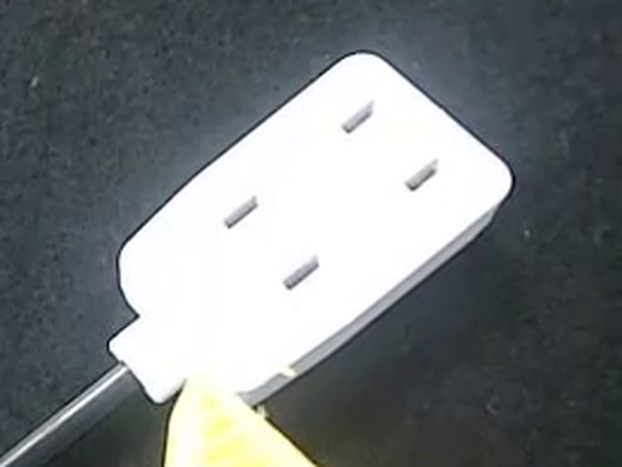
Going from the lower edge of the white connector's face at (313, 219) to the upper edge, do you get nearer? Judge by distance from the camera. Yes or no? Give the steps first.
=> Normal (right, down, forward): x=0.12, y=-0.27, z=-0.95
Result: No.
